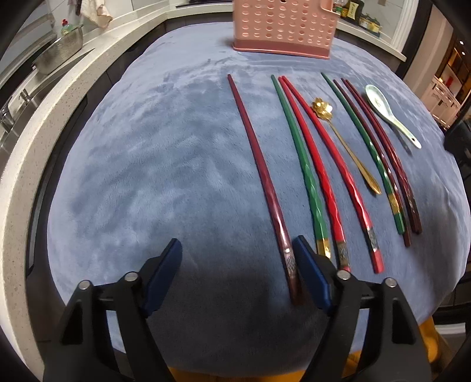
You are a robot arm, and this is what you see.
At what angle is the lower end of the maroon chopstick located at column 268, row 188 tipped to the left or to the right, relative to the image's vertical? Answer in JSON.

{"direction": "right", "degrees": 17}

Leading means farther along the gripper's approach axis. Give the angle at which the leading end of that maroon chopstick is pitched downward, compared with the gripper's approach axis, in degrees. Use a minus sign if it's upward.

-51

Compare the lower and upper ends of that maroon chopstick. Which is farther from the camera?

upper

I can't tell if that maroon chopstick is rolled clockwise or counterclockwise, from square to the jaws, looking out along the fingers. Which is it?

CCW

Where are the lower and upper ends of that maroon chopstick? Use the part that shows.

column 298, row 303 and column 228, row 74

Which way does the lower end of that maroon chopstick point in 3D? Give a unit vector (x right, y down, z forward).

(0.20, 0.90, -0.39)

